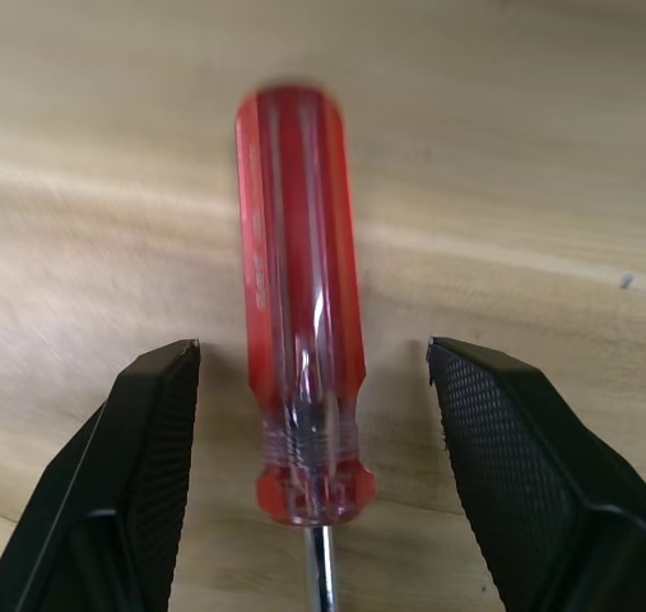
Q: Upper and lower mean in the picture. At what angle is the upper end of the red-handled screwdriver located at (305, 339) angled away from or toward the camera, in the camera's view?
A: 5 degrees away from the camera
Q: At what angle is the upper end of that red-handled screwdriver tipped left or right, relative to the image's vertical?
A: 5 degrees left
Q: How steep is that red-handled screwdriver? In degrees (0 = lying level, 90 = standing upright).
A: 0 degrees
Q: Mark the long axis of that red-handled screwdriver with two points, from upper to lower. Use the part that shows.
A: (282, 84) and (328, 611)
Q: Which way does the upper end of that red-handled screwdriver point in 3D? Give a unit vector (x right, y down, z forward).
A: x=-0.09, y=-0.99, z=0.13
